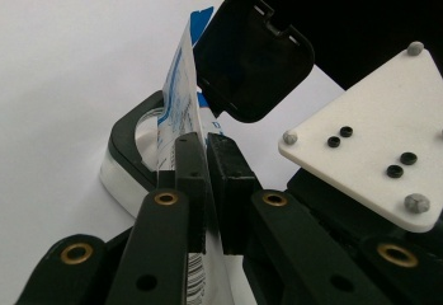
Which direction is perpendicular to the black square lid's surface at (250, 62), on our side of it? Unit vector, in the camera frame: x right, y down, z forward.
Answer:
x=-0.35, y=0.48, z=-0.80
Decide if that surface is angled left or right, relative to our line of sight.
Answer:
Left.
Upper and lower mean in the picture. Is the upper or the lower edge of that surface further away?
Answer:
The lower edge.
